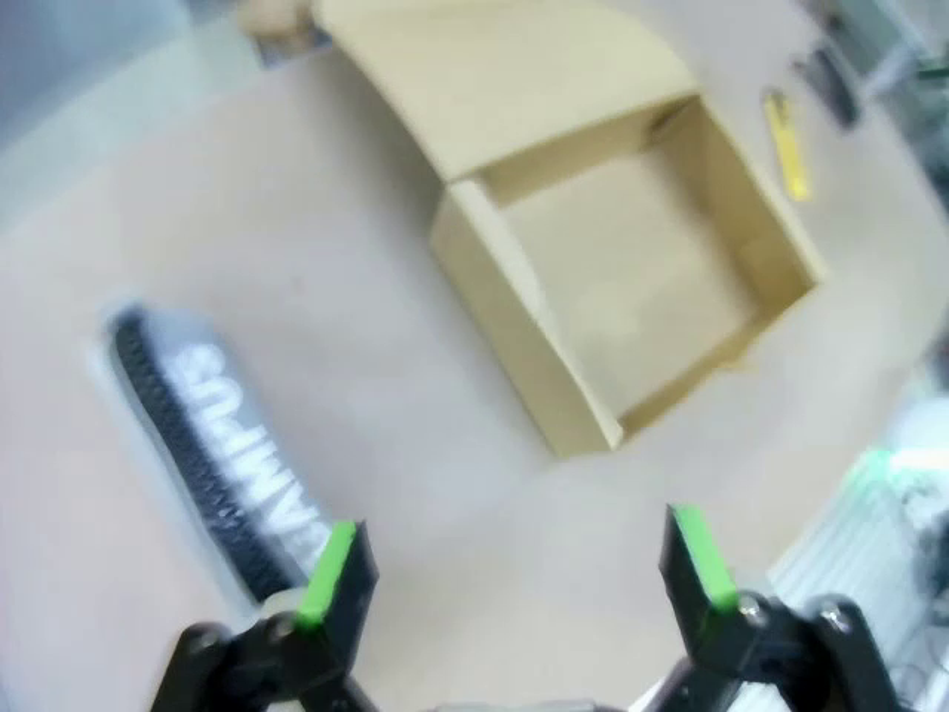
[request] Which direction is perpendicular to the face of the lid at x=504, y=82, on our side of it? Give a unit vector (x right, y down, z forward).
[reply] [0.19, -0.30, -0.94]
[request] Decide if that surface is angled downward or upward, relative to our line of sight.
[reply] Up
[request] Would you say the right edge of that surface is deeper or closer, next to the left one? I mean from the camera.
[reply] Deeper
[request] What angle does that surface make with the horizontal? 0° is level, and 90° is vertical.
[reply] 7 degrees
